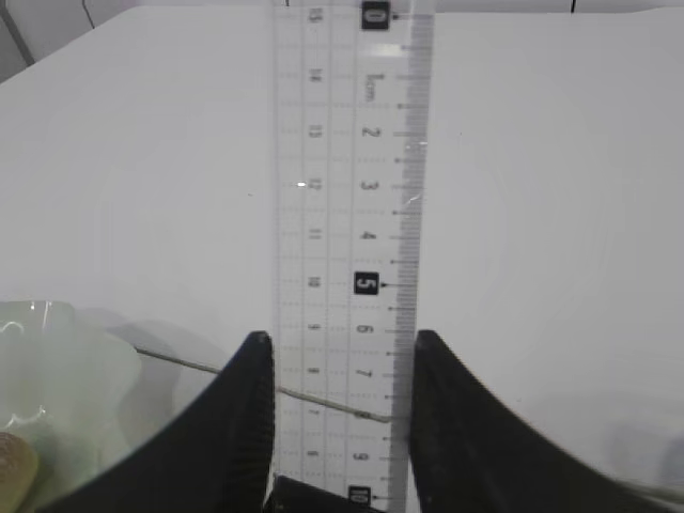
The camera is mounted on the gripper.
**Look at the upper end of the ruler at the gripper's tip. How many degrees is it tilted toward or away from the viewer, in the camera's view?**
19 degrees toward

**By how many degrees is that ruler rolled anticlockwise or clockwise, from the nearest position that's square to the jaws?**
0 degrees

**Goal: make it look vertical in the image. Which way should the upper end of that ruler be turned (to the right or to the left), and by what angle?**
0 degrees

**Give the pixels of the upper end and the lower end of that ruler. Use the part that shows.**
(346, 1) and (345, 510)

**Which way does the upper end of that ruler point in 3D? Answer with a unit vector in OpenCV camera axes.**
x=0.00, y=-0.96, z=-0.27

